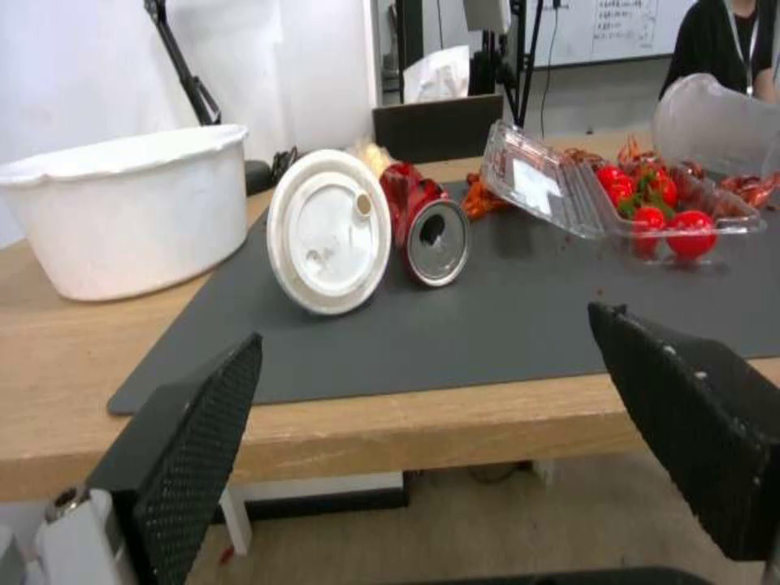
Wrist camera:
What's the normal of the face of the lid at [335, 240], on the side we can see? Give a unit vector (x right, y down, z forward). [0.26, 0.09, -0.96]
